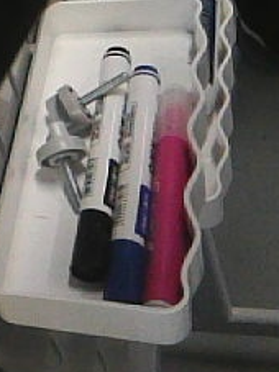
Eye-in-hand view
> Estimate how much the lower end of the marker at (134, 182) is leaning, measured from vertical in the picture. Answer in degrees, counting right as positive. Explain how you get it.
Ends: lower (124, 303); upper (144, 65)
Result: -5
